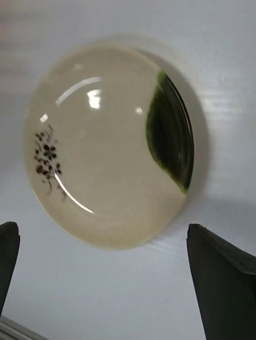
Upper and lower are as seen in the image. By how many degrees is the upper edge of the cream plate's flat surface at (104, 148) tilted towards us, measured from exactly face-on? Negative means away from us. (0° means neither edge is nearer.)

6

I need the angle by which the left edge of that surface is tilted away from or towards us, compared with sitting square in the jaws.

31 degrees away

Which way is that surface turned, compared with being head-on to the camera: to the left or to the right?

left

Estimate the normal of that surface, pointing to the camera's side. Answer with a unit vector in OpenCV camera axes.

(-0.49, 0.15, -0.86)

